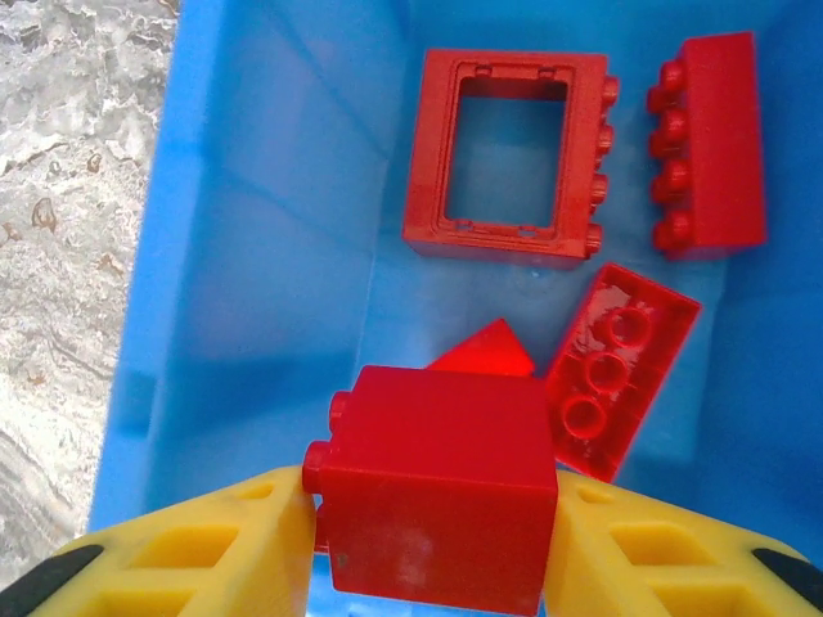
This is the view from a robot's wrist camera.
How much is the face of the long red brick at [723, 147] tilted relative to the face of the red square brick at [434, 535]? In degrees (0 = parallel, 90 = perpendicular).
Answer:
28°.
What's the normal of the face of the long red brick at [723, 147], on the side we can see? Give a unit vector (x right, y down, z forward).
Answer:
(-0.15, -0.05, -0.99)
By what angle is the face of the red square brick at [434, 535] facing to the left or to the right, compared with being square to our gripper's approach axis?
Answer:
7° to the left.
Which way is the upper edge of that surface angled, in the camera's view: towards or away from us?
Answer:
Towards us.
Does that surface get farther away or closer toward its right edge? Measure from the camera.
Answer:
Closer.
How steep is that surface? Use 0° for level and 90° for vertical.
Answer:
28°.
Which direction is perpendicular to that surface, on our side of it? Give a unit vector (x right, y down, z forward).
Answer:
(-0.15, 0.42, -0.90)
